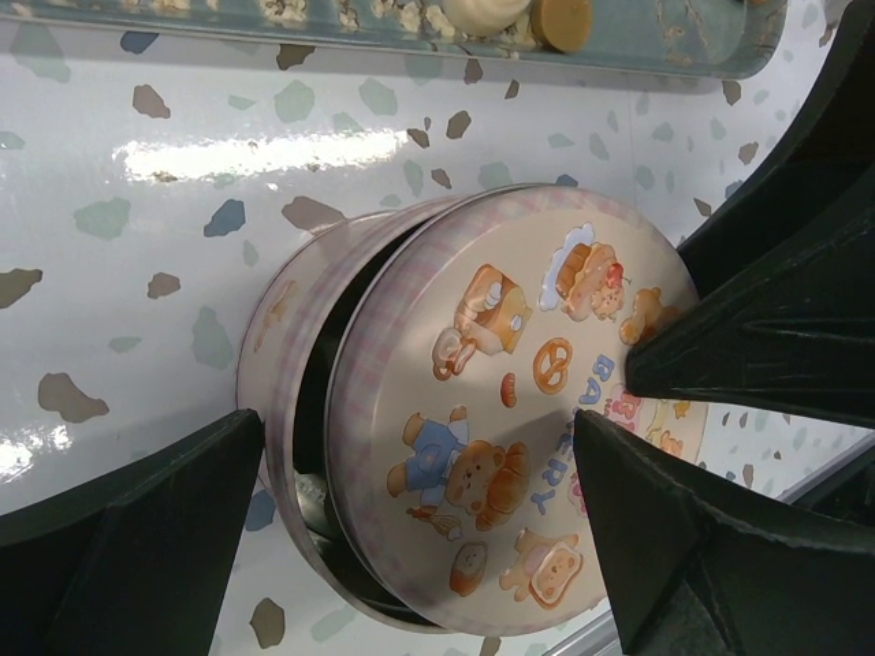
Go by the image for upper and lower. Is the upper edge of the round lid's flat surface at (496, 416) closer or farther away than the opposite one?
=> Closer.
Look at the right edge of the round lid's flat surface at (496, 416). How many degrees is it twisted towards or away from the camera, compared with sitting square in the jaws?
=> 29° away from the camera.
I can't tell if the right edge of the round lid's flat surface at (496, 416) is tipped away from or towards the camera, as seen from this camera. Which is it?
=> Away from the camera.
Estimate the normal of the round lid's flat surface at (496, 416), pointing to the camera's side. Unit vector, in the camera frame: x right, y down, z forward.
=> (0.49, 0.09, -0.87)
